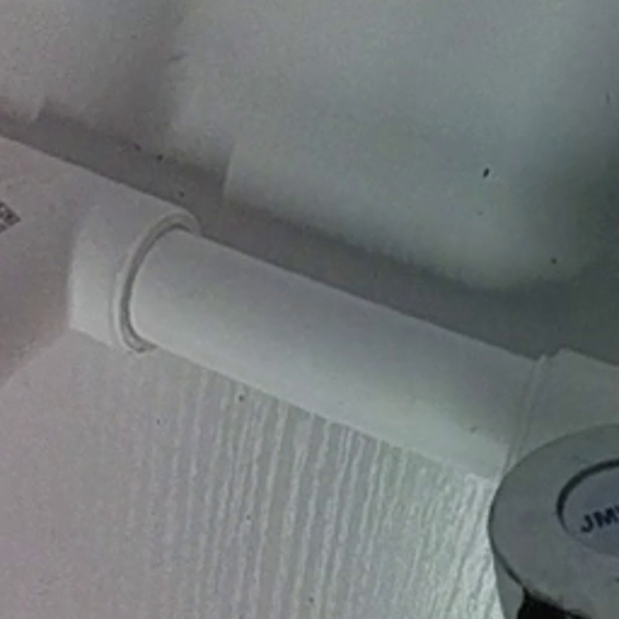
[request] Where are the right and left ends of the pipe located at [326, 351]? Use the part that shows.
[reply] [517, 423] and [137, 272]
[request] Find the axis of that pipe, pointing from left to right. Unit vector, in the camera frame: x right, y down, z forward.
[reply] [0.87, 0.33, -0.37]
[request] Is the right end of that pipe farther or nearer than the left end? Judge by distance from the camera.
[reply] Nearer.
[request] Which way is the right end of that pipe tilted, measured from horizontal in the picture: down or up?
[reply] Down.
